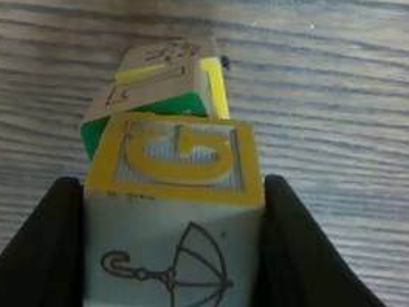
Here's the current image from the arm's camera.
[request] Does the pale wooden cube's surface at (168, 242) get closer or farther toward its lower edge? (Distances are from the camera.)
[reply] Farther.
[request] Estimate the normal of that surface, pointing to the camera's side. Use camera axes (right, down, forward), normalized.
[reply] x=0.03, y=0.44, z=-0.90
